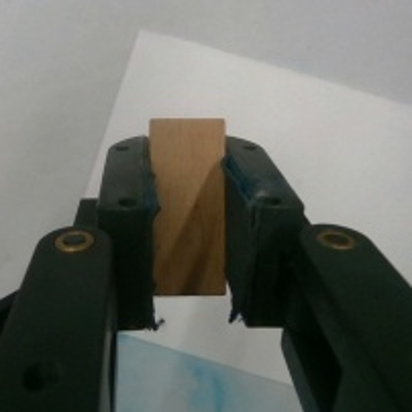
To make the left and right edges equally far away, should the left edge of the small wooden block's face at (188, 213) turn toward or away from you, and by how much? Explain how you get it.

Normal (right, down, forward): x=0.11, y=0.14, z=-0.98
Result: Turn it 4 degrees away from me

